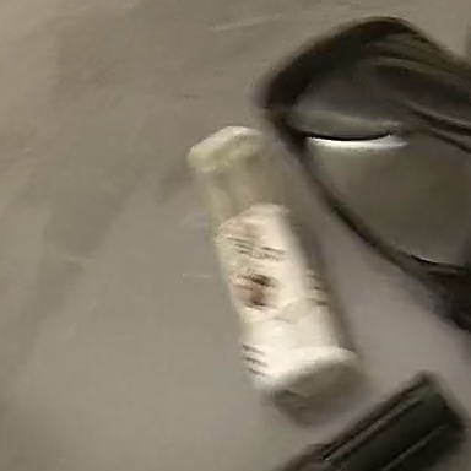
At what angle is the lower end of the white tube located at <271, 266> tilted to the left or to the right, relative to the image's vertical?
19° right
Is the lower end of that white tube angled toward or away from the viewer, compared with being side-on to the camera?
Toward
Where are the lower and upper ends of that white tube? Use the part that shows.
<318, 405> and <221, 129>
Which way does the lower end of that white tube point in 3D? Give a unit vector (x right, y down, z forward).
x=0.21, y=0.67, z=-0.71
